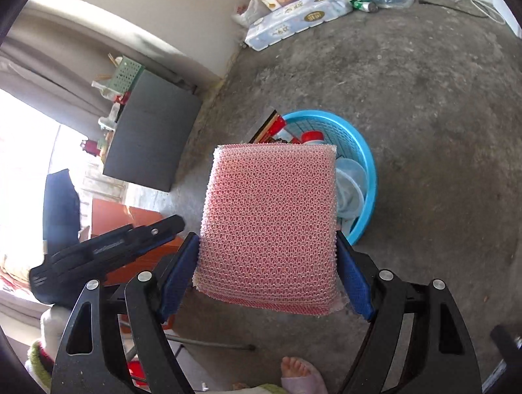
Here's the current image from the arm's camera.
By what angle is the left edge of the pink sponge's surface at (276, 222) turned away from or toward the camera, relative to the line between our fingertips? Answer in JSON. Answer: {"direction": "away", "degrees": 8}
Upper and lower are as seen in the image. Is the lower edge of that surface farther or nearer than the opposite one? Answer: Nearer
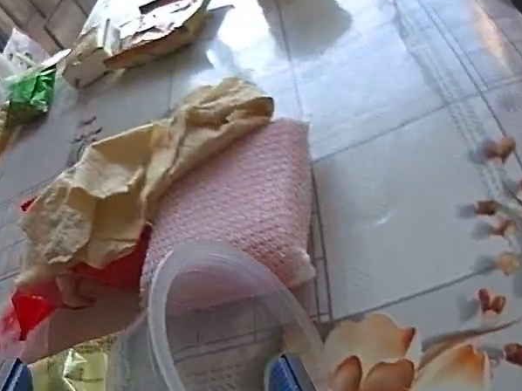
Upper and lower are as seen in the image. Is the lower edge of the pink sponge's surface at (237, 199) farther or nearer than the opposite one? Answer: Nearer
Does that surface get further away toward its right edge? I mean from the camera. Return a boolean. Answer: False
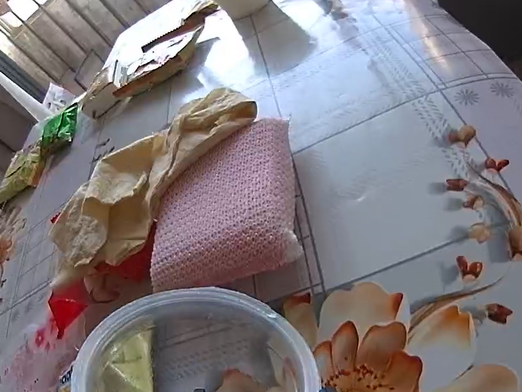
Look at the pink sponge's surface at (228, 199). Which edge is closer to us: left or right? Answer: Right
